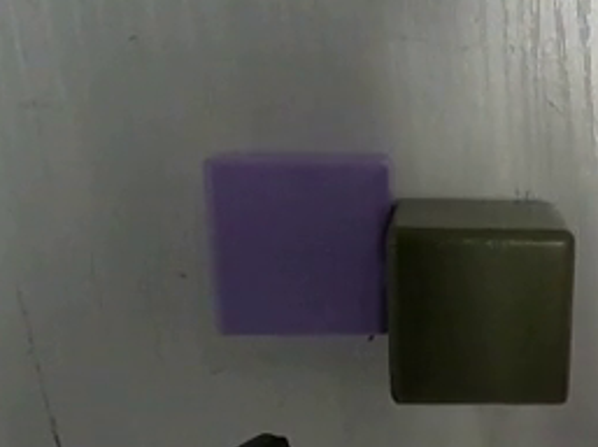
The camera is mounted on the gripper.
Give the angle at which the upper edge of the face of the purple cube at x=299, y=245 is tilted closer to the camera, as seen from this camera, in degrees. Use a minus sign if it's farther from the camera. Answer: 10
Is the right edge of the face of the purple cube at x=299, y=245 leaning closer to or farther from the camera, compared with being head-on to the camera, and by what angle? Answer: 7° closer to the camera.
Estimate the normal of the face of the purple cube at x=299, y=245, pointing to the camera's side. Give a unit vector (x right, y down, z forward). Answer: (-0.12, 0.16, -0.98)
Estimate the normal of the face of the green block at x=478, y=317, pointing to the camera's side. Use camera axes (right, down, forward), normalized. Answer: (-0.13, 0.19, -0.97)
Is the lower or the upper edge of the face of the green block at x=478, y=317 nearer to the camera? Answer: The upper edge.
